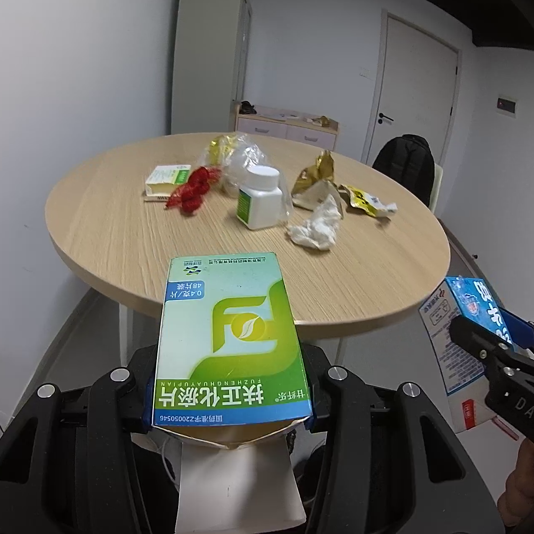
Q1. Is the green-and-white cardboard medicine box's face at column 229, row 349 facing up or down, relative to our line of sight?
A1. Up

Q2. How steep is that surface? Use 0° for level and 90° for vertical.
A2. 9 deg

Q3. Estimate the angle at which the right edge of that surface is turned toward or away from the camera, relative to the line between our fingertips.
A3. Toward by 2 deg

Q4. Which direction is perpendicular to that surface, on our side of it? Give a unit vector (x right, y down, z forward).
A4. x=0.09, y=-0.69, z=-0.71

